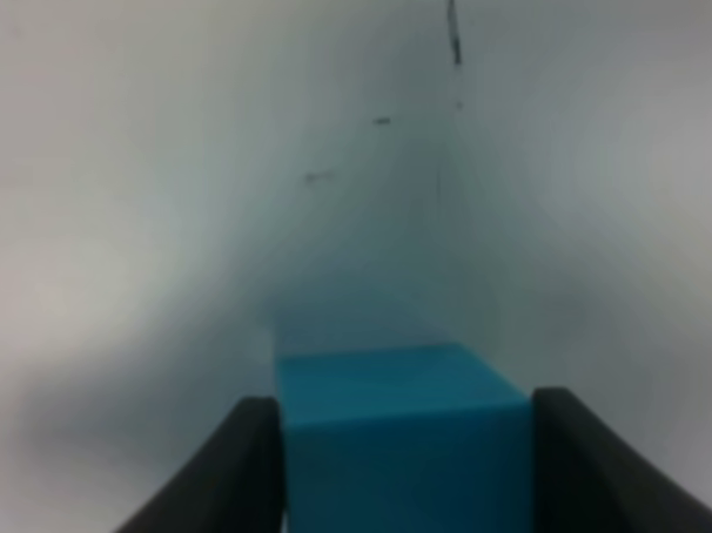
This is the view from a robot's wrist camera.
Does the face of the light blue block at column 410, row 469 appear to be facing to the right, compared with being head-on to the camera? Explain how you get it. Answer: Normal (right, down, forward): [0.14, 0.11, -0.98]
Result: Yes
